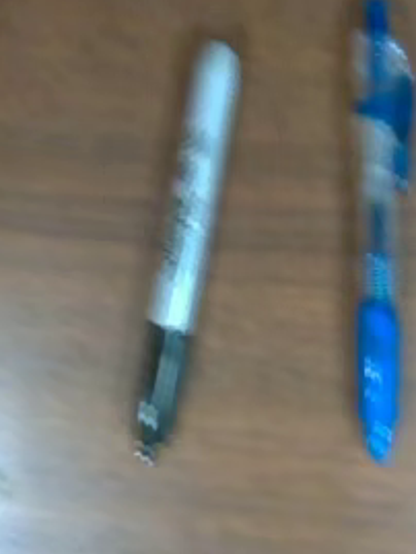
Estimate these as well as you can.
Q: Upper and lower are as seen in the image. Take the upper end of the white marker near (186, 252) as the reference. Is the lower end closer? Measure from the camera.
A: no
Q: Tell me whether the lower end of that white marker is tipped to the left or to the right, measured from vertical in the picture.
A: left
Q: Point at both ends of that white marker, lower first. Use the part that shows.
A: (149, 462) and (222, 42)
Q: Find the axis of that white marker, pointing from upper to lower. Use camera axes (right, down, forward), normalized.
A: [-0.17, 0.94, 0.28]
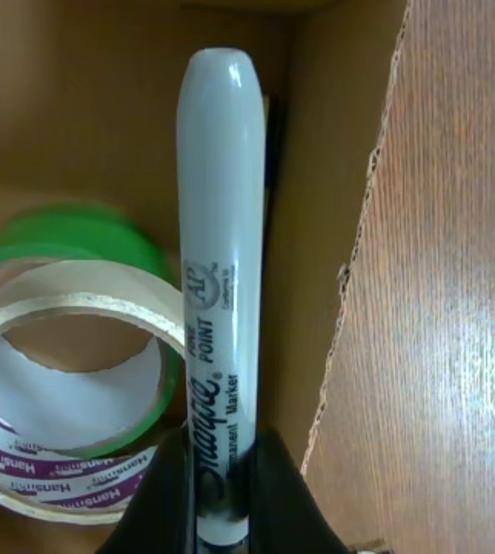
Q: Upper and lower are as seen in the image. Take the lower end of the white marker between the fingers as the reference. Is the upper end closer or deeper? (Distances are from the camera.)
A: closer
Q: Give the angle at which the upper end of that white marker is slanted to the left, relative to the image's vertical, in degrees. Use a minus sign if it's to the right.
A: -1
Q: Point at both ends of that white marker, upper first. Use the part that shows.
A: (225, 49) and (216, 551)
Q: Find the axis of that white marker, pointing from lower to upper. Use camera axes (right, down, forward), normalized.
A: [0.04, -0.91, -0.40]
